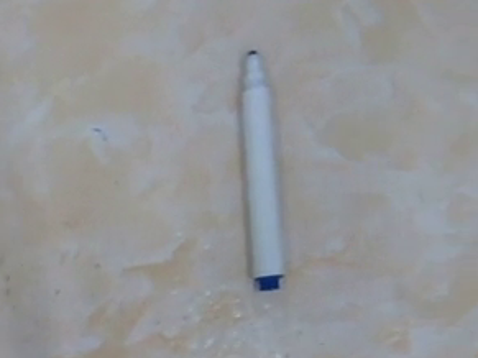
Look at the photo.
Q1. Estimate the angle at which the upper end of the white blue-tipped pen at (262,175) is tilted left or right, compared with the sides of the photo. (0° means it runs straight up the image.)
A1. 4° left

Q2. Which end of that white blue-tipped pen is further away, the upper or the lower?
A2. The upper end

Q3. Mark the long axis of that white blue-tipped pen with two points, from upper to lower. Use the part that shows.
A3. (254,50) and (269,290)

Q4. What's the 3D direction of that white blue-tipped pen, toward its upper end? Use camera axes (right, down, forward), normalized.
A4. x=-0.11, y=-0.97, z=0.23

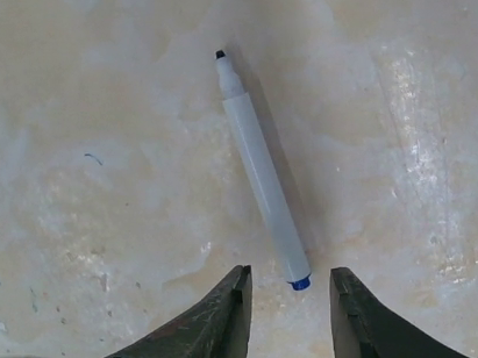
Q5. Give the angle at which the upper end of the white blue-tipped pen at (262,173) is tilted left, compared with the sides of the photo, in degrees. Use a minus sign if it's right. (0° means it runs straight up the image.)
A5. 19

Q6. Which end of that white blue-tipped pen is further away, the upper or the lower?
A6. The lower end

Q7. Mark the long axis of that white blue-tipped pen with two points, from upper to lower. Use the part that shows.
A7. (219,51) and (302,289)

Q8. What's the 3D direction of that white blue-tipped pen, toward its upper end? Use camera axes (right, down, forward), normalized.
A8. x=-0.33, y=-0.92, z=-0.19

